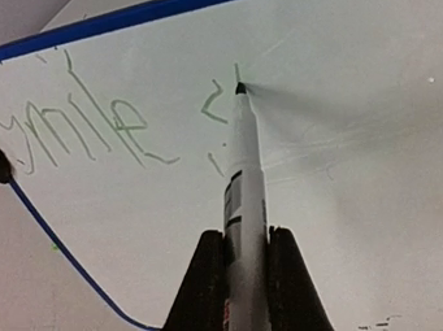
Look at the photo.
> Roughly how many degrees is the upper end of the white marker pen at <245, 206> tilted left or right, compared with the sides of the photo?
0°
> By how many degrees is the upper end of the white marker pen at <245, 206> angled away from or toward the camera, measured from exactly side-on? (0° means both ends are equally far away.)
52° away from the camera
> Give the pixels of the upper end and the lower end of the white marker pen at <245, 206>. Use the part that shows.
<244, 82> and <246, 330>
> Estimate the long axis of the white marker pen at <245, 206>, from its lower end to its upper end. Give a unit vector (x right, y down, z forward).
x=0.04, y=-0.61, z=0.79
